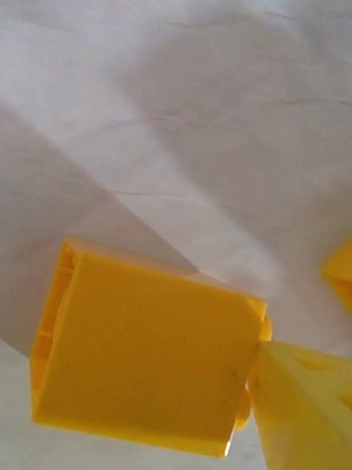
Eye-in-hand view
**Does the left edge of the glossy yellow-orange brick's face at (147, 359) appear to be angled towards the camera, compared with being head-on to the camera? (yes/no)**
yes

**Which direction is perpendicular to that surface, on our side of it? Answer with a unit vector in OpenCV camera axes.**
(0.28, 0.02, -0.96)

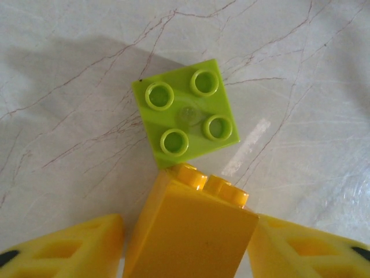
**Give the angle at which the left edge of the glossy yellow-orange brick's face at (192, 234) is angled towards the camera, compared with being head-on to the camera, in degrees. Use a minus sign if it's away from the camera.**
13

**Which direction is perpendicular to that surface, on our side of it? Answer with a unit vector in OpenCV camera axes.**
(0.18, 0.04, -0.98)

